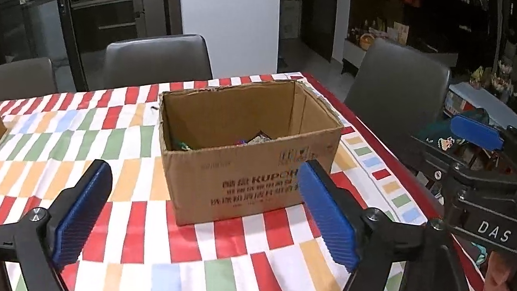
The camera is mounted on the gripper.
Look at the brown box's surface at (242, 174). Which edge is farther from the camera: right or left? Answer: the right edge
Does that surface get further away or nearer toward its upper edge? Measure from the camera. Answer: nearer
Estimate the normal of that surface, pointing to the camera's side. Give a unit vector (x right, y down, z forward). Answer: x=0.30, y=0.64, z=-0.71
